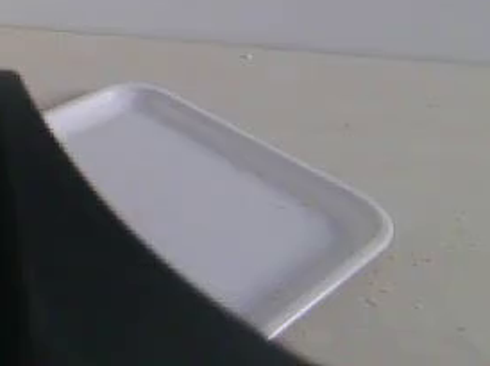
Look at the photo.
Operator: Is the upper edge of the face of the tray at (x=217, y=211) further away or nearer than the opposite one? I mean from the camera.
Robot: further away
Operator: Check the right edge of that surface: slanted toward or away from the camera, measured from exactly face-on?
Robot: away
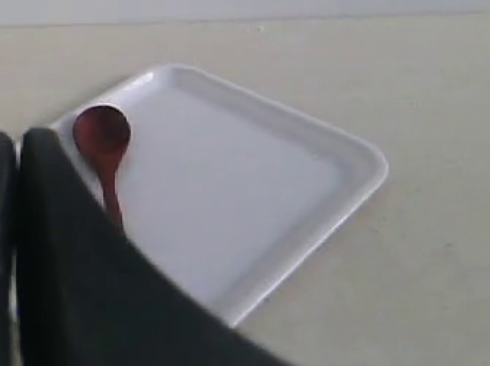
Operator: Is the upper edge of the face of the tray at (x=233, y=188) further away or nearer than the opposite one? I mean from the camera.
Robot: further away
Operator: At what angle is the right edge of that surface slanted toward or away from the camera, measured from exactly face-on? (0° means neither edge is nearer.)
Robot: away by 5 degrees
